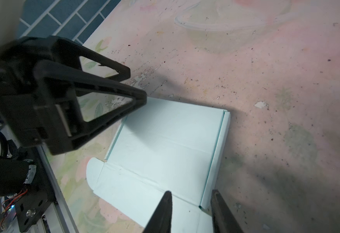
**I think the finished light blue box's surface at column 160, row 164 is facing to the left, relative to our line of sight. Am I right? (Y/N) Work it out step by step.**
Normal (right, down, forward): x=-0.43, y=-0.40, z=-0.81
Result: Y

